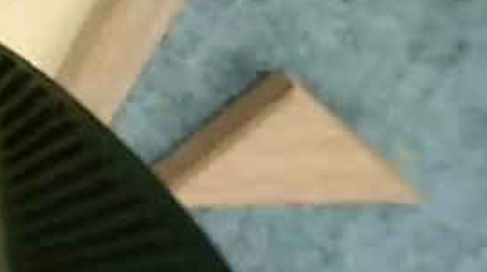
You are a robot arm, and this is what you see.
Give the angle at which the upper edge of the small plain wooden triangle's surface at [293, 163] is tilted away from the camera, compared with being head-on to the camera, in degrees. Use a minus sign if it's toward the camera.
-40

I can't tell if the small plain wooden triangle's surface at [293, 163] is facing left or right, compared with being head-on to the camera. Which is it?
right

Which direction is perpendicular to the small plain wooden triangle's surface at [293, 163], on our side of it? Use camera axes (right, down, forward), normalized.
[0.26, 0.59, -0.76]

